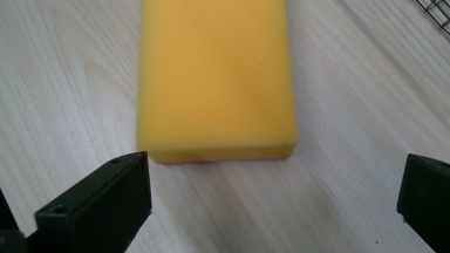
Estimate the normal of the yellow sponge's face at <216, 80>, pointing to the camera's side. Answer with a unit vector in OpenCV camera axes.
[-0.10, -0.24, -0.97]
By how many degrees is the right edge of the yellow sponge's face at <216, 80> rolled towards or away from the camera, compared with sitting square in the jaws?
towards the camera by 1 degree
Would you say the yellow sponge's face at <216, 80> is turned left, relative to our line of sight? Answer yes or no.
yes
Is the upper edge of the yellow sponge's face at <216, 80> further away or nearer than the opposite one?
further away
